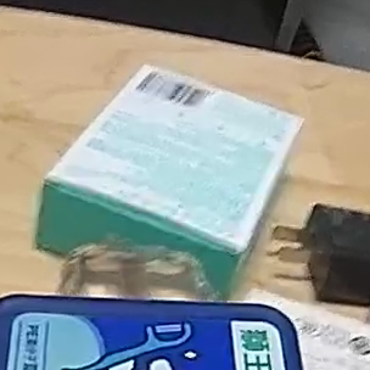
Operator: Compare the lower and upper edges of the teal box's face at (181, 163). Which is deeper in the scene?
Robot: Upper
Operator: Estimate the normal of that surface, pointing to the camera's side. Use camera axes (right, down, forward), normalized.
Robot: x=0.21, y=-0.80, z=-0.56
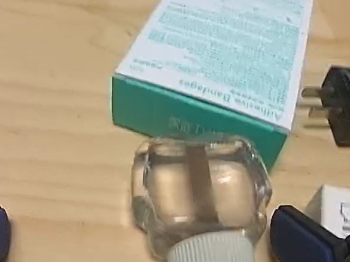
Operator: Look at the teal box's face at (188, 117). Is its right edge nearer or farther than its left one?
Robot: Nearer
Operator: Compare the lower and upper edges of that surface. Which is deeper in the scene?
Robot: Lower
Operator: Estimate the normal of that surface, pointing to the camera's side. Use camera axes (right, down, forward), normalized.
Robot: x=-0.32, y=0.68, z=-0.66
